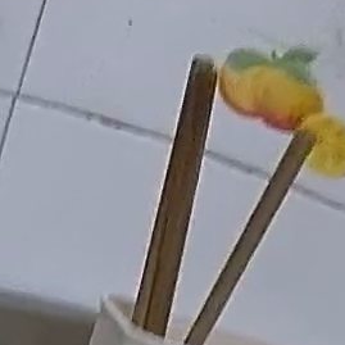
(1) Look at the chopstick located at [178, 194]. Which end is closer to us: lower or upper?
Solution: upper
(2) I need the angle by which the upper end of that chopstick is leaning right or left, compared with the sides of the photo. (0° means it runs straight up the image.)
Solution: right by 13°
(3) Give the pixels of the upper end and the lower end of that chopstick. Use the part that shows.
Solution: [207, 58] and [145, 332]
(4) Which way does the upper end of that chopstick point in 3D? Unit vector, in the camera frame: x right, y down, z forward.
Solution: x=0.22, y=-0.96, z=-0.15
